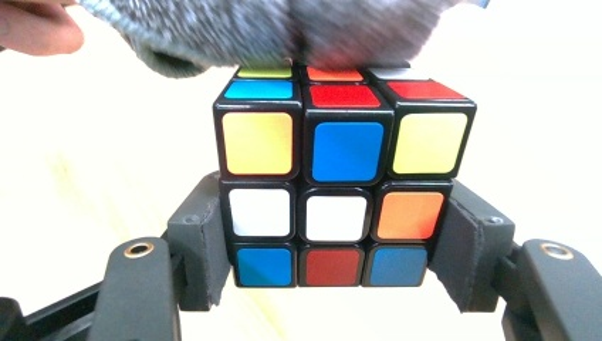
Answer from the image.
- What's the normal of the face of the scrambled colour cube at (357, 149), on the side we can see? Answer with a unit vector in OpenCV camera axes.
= (0.01, 0.46, -0.89)
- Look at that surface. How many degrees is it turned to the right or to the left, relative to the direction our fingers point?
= 0°.
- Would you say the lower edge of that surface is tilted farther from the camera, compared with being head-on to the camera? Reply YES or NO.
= YES
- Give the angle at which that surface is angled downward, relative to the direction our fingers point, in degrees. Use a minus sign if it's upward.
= 10
